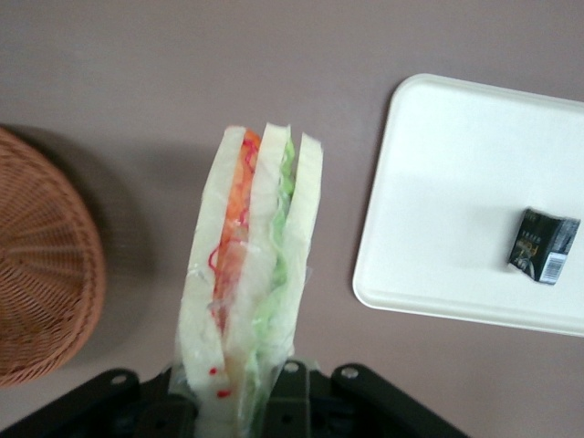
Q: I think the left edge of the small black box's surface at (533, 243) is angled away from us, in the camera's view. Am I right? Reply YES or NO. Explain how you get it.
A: Normal (right, down, forward): x=-0.98, y=-0.19, z=-0.07
Result: YES
